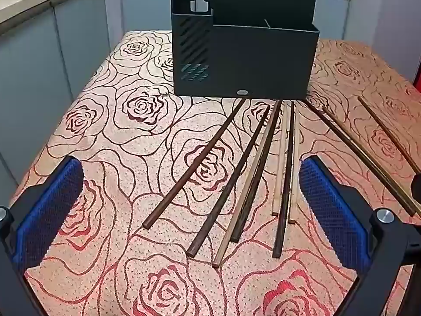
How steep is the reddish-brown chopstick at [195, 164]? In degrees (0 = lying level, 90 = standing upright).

1°.

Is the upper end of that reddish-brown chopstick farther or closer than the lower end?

Farther.

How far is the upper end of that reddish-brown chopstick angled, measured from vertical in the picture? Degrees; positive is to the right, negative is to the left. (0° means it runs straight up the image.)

38

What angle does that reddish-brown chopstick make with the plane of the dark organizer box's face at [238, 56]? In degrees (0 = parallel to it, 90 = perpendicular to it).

66°.

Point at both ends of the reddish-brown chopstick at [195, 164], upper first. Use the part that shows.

[244, 98] and [144, 227]

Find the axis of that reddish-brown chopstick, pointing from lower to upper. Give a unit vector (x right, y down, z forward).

[0.44, -0.61, 0.66]

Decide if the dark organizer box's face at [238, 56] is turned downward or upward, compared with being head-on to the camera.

Down.

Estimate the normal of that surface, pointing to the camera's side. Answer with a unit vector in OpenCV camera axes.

[-0.03, 0.73, -0.69]

